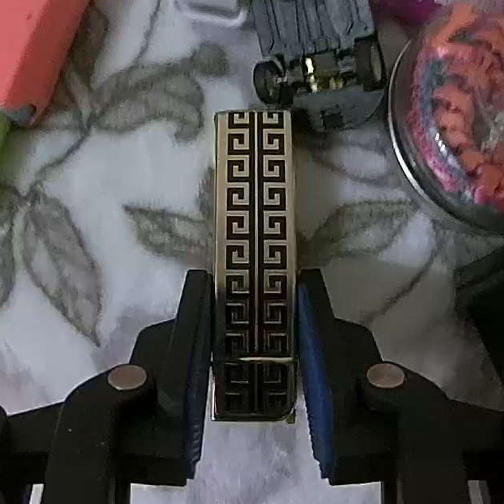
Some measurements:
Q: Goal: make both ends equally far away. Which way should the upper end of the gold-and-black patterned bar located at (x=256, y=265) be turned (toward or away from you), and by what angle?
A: turn it 5° toward me
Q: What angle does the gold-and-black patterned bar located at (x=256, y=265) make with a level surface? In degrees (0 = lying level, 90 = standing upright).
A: 2°
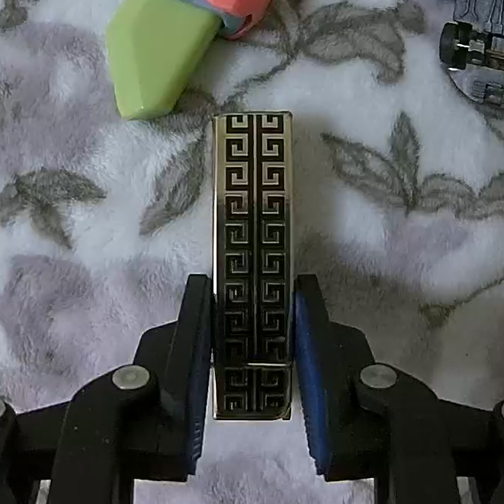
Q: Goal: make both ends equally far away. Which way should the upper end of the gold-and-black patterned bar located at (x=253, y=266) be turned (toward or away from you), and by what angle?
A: turn it 3° away from me
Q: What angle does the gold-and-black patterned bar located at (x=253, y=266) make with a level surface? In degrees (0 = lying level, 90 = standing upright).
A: 2°
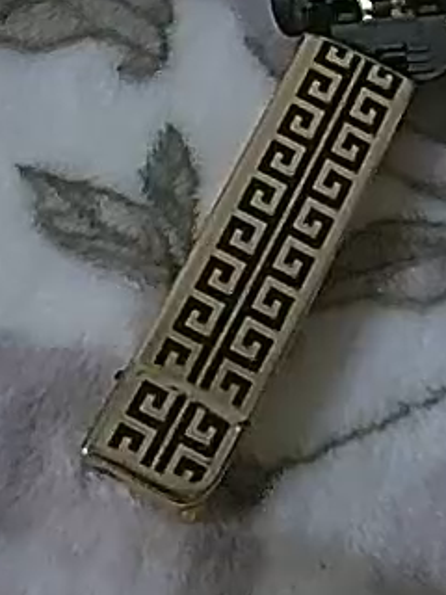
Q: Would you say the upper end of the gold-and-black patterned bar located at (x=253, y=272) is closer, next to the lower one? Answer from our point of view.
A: no
